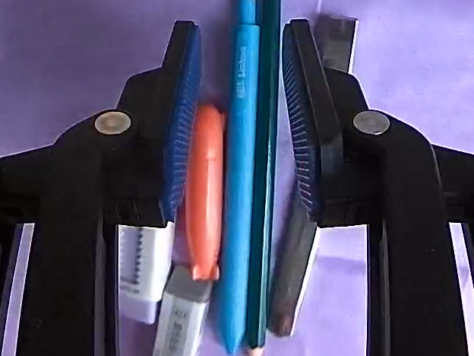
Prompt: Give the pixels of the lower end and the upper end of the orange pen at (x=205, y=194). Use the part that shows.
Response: (x=199, y=283) and (x=211, y=103)

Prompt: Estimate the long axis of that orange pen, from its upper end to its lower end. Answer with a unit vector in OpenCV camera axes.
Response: x=-0.07, y=0.97, z=0.21

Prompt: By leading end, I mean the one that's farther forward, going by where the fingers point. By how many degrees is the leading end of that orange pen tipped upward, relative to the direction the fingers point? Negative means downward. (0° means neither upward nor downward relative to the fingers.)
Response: 55

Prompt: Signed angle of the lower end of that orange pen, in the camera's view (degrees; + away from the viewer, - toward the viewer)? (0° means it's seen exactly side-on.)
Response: 15

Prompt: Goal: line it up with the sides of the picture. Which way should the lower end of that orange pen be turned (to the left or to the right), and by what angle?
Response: turn it 4 deg to the right

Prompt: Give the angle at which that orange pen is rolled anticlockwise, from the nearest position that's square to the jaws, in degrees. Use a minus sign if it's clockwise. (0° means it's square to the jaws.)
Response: -5

